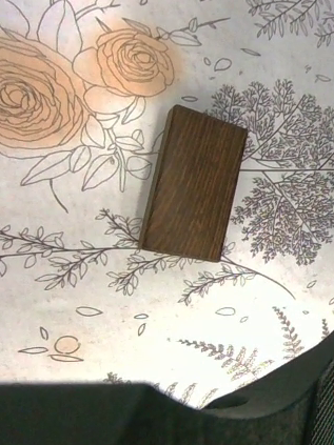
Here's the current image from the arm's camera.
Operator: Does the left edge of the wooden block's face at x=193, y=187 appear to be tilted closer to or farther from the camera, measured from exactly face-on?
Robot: closer
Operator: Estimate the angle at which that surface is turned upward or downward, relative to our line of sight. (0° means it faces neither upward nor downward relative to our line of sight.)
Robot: up by 4 degrees
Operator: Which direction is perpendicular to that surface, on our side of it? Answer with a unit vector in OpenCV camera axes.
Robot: [0.11, -0.01, -0.99]
